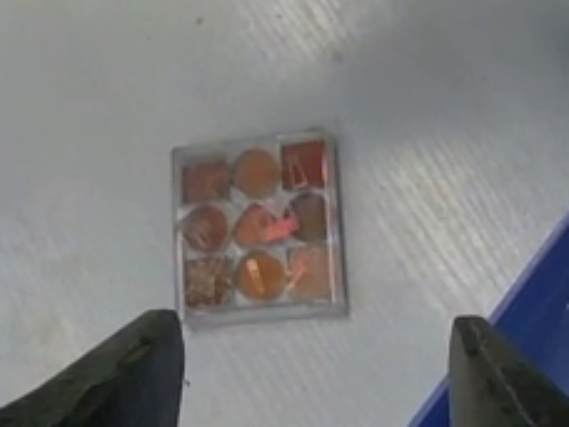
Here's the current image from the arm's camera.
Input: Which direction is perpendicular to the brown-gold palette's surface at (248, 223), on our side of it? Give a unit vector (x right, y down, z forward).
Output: [-0.32, -0.20, -0.93]
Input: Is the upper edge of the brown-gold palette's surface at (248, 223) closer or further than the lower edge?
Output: Further.
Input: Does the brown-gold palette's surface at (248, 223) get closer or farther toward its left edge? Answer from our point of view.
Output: Farther.
